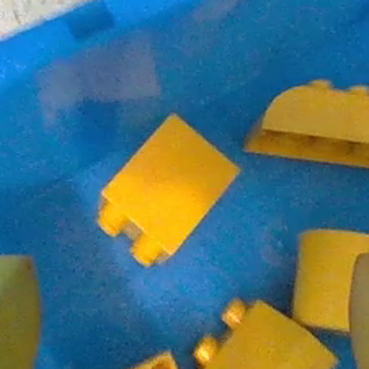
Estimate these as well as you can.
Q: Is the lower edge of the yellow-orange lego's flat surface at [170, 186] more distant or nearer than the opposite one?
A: nearer
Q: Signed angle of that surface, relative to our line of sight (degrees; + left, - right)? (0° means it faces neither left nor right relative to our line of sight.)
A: -7
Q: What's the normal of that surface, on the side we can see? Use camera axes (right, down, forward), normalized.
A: [0.13, -0.20, -0.97]
